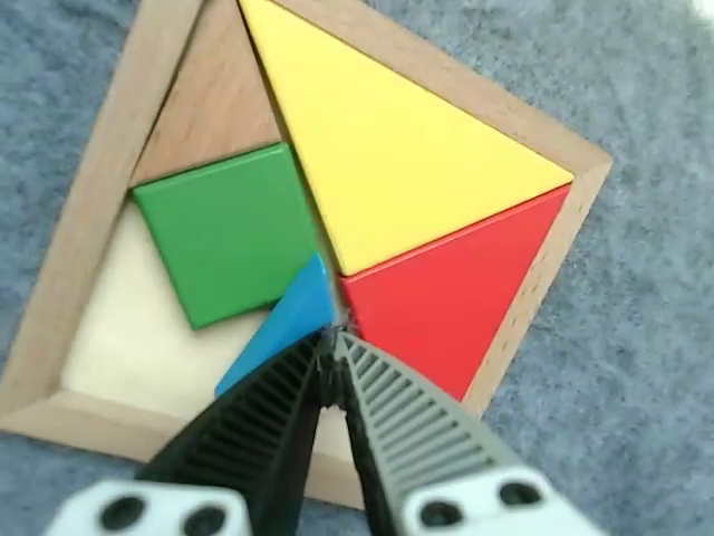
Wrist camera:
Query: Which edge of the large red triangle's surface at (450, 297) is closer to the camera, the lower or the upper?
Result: The upper edge
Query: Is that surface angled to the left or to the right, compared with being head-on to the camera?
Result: To the right
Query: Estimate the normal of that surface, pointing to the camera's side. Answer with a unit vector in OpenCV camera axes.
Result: x=0.28, y=0.25, z=-0.93
